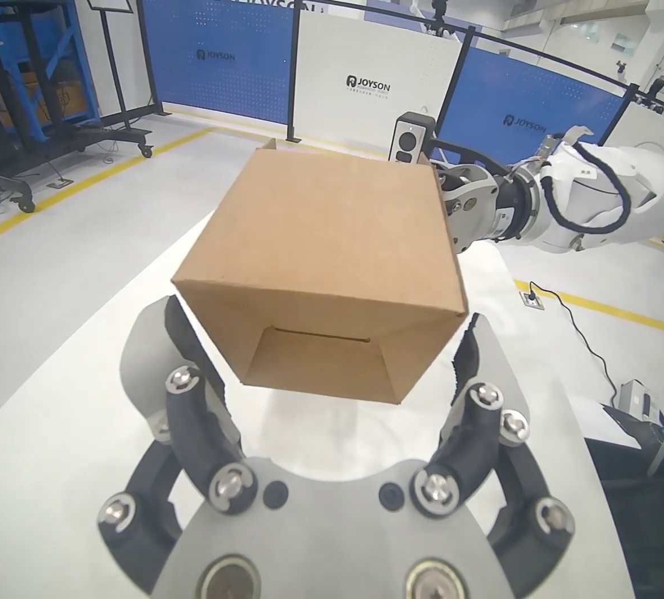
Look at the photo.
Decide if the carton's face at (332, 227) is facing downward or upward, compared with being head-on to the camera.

Up

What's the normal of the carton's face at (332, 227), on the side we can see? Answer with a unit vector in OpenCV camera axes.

(0.06, -0.60, -0.80)

